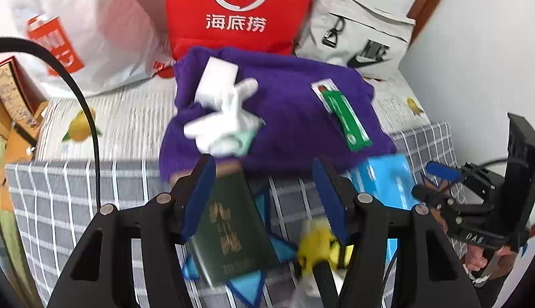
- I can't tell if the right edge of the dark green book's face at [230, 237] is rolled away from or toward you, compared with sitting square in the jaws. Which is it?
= away from me
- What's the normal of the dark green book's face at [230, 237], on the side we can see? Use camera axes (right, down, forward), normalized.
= (0.24, -0.36, -0.90)
